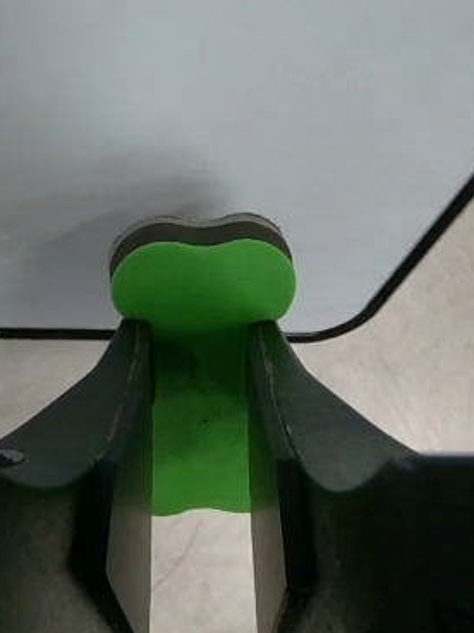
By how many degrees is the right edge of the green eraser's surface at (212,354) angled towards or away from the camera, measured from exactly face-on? away from the camera by 3 degrees
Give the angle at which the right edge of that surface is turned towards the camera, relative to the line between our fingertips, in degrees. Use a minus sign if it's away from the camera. -3
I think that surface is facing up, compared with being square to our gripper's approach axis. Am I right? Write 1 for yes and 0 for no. 1
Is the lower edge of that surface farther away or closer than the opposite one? farther away
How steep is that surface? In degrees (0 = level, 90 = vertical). 19 degrees
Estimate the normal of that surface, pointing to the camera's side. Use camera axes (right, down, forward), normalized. (0.08, 0.45, -0.89)
